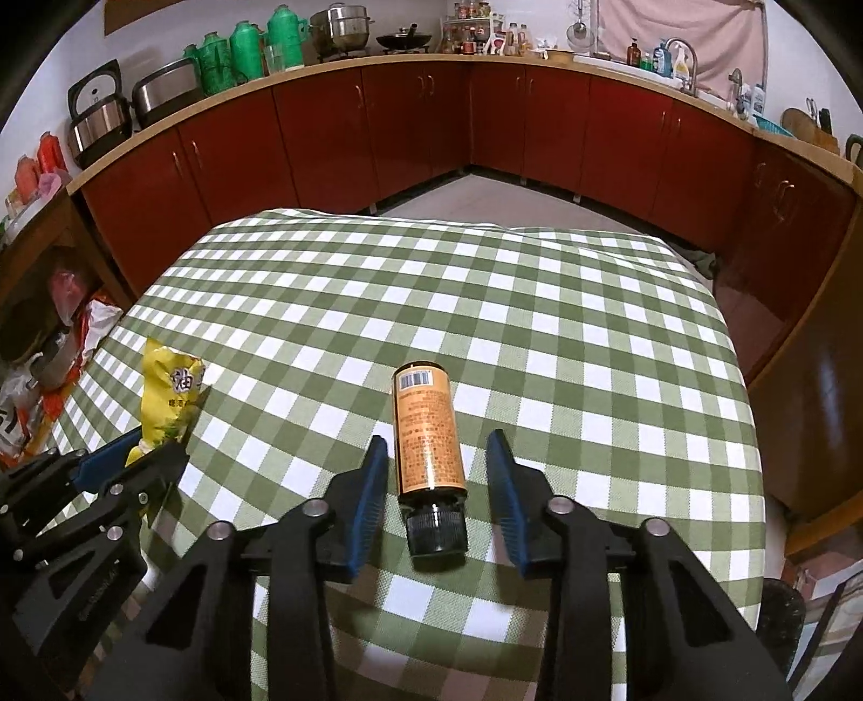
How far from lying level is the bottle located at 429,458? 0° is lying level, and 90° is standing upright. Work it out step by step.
Ends: upper 422,361; lower 438,555
Axis, lower to upper (right, down, forward): [-0.08, -0.78, 0.63]
Up: [-0.06, -0.65, -0.76]
Result: 2 degrees
